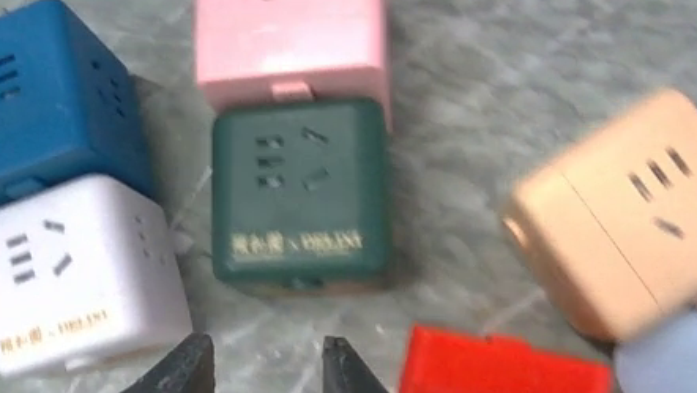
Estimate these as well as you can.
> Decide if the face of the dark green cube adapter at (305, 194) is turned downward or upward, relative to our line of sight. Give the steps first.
Normal (right, down, forward): [-0.08, -0.25, -0.96]
Result: Up.
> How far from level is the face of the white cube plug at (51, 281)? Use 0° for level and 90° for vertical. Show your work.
Normal (right, down, forward): [-0.11, -0.25, -0.96]
Up: [-0.09, -0.15, -0.98]
Result: 6 deg.
